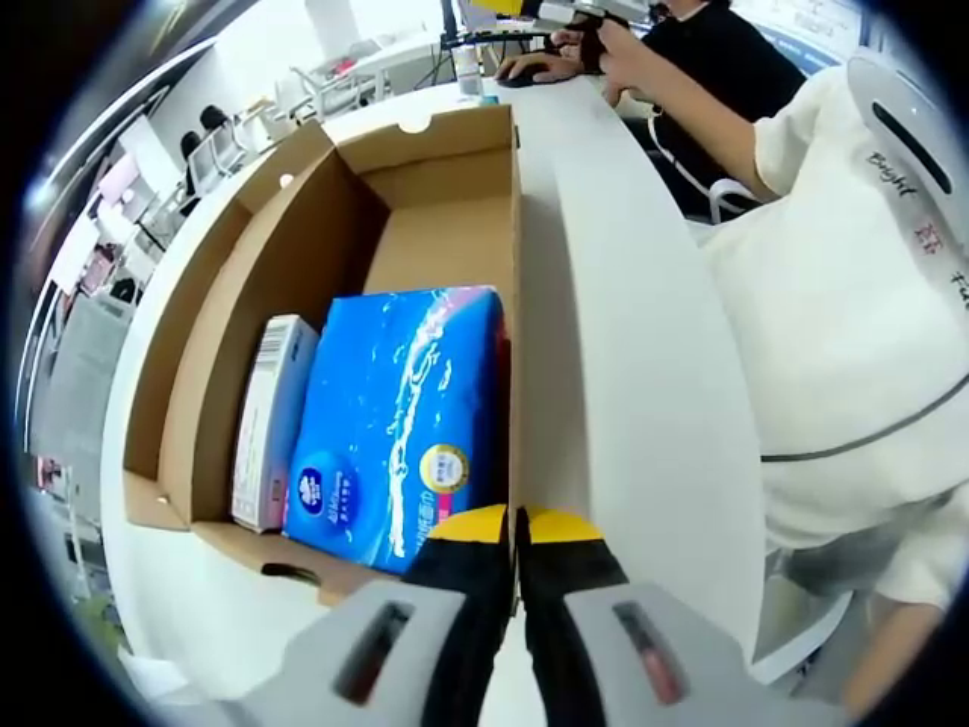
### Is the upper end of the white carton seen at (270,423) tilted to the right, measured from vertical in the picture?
Yes

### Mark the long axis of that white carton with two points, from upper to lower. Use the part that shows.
(298,315) and (259,533)

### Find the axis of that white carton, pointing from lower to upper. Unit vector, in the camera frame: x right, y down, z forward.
x=0.05, y=-0.92, z=0.39

